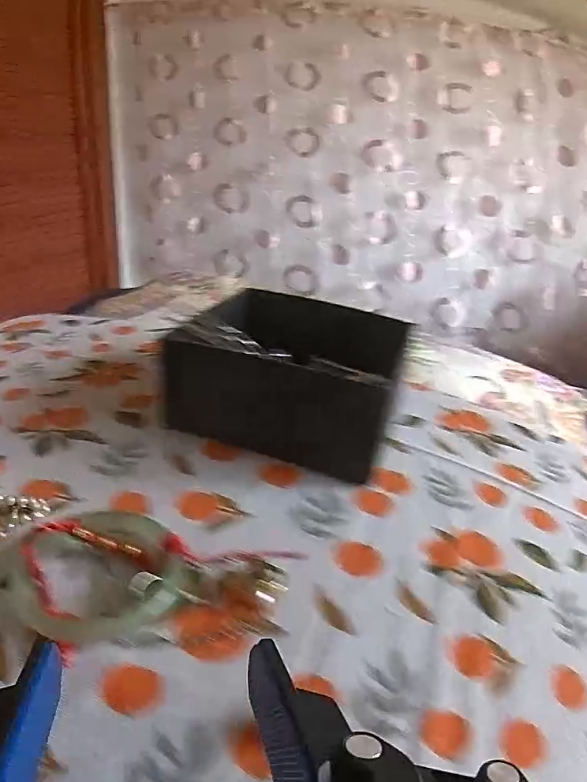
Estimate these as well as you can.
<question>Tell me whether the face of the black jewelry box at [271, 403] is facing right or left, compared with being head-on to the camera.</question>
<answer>left</answer>
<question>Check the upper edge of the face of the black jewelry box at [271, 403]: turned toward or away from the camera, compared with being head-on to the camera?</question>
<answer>toward</answer>
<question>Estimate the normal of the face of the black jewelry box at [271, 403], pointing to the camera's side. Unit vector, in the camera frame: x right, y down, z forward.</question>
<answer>x=-0.31, y=0.40, z=-0.86</answer>
